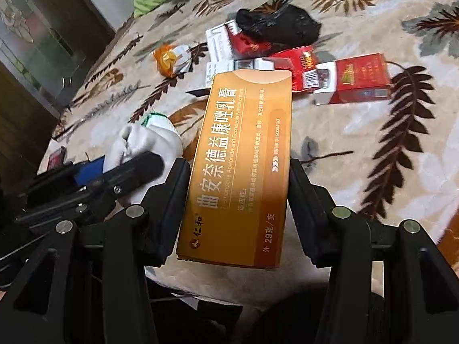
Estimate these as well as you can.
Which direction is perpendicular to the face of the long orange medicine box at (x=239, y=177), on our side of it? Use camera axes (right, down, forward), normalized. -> x=-0.08, y=-0.31, z=-0.95
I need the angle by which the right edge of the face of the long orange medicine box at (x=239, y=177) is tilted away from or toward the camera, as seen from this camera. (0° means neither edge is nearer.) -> 3 degrees toward
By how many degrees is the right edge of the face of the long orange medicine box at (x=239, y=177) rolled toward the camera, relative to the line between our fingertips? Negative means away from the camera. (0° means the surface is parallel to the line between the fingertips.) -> 4
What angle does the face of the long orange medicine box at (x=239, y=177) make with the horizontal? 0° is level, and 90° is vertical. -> 23 degrees
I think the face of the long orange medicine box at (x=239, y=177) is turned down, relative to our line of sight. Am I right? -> no
